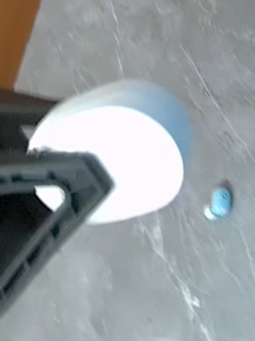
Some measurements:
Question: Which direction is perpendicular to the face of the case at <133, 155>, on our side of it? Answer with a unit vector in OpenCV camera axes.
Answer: (-0.17, 0.51, -0.85)

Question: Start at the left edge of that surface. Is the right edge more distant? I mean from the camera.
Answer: No.

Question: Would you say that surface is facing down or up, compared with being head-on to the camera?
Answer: Down.

